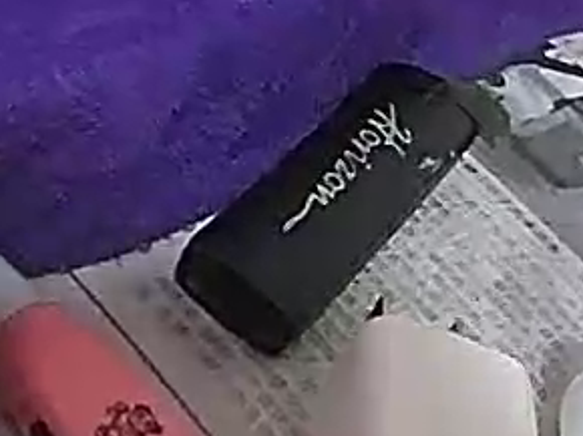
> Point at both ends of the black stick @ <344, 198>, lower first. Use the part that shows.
<212, 328> and <471, 67>
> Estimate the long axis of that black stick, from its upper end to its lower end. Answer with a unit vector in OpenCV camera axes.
x=-0.49, y=0.45, z=-0.75
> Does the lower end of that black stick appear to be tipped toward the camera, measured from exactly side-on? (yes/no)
yes
